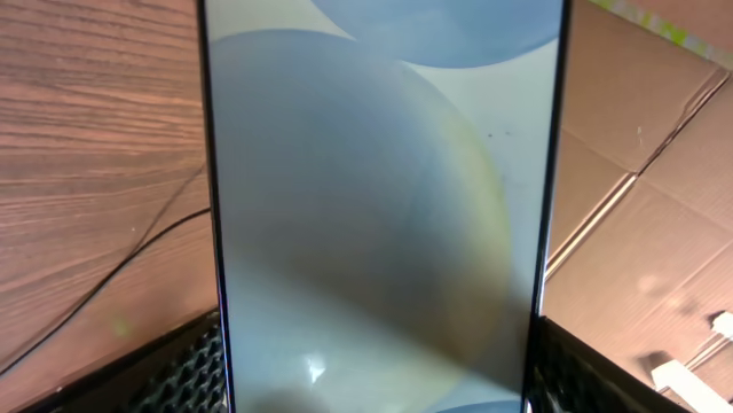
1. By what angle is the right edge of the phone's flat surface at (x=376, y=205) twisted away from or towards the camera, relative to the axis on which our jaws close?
1° away from the camera
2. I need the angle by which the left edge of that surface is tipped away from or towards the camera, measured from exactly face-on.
2° towards the camera
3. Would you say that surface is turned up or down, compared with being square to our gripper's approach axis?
Up
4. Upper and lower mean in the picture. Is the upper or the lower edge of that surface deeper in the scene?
The lower edge
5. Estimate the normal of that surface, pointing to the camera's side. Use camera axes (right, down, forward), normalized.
[0.01, 0.30, -0.96]
